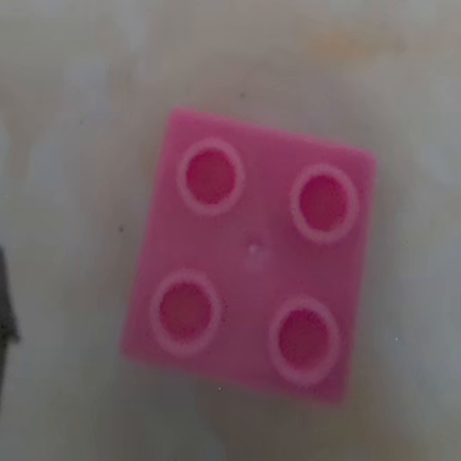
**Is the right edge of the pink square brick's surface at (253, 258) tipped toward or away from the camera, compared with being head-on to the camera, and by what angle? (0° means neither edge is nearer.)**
2 deg away

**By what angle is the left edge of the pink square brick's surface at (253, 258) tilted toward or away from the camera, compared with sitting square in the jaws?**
0 deg

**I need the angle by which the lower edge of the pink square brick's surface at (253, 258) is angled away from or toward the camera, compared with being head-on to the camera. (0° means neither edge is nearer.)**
7 deg away

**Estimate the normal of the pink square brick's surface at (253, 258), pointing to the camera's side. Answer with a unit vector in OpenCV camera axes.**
x=0.01, y=0.09, z=-1.00

